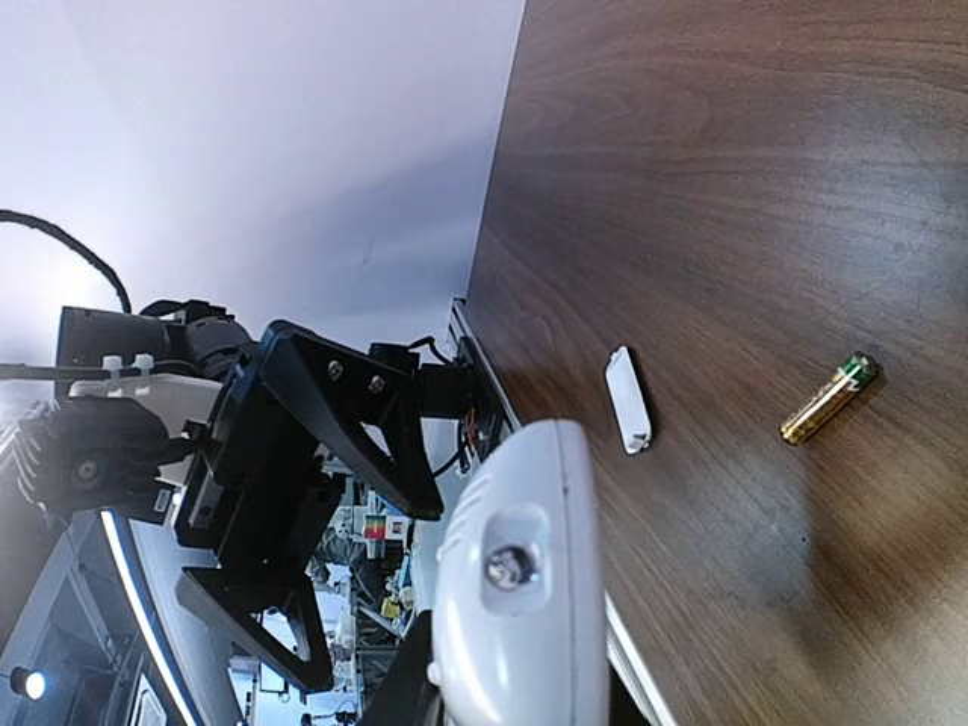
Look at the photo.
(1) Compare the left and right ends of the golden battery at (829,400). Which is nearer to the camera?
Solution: right
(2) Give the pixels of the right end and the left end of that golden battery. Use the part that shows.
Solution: (871,358) and (784,440)
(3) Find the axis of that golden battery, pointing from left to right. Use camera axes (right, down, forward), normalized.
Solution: x=0.24, y=-0.62, z=-0.74
